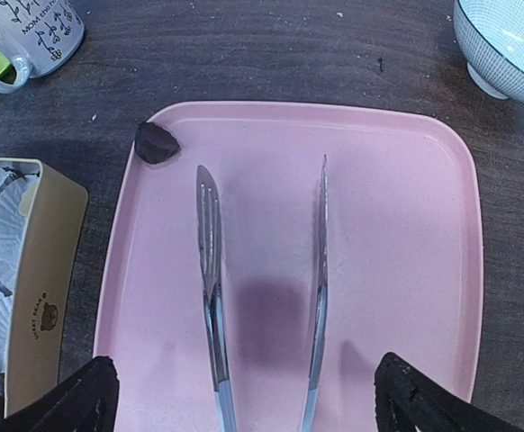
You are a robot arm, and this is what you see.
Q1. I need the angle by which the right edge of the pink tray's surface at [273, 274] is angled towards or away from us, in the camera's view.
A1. 3 degrees towards us.

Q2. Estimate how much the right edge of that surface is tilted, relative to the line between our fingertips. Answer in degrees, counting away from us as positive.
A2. -8

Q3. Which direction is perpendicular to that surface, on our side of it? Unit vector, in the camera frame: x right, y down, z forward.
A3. x=-0.09, y=-0.26, z=-0.96

